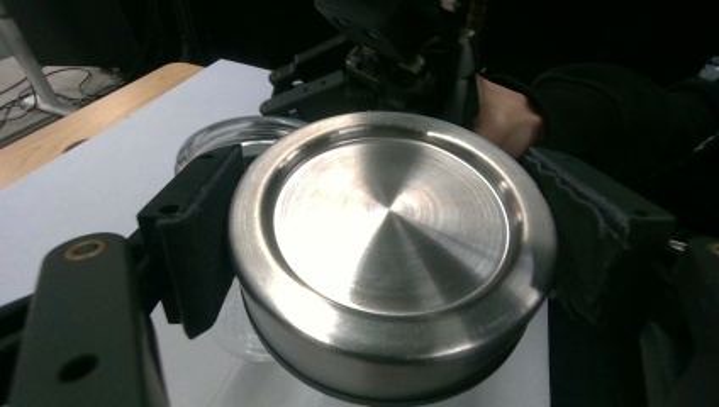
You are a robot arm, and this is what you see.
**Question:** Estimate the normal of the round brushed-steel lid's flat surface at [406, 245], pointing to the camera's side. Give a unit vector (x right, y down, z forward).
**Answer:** [-0.02, -0.66, -0.75]

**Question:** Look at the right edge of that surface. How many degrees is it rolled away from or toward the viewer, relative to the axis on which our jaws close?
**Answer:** toward the viewer by 1°

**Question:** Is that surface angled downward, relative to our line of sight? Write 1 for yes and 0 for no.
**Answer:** 0

